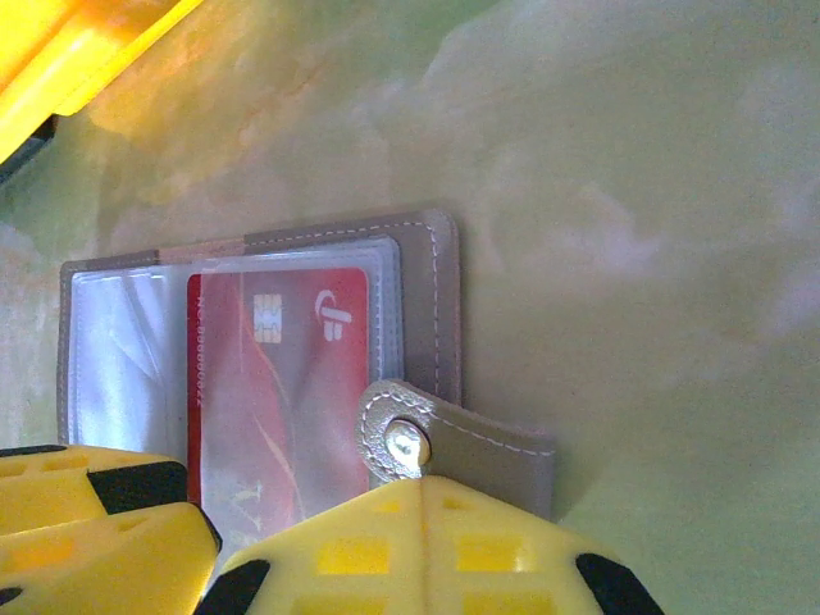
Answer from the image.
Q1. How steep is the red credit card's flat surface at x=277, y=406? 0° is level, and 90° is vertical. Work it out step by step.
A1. Normal (right, down, forward): x=-0.57, y=-0.03, z=-0.82
Up: x=-0.56, y=-0.02, z=-0.83
Result: 1°.

